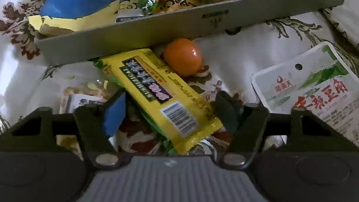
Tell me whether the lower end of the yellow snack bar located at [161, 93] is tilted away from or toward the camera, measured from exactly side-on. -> toward the camera
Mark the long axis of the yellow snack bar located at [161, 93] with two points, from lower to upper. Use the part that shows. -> [208, 140] and [115, 44]
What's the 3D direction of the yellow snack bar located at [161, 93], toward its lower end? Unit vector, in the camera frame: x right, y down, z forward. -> [0.65, 0.64, -0.41]
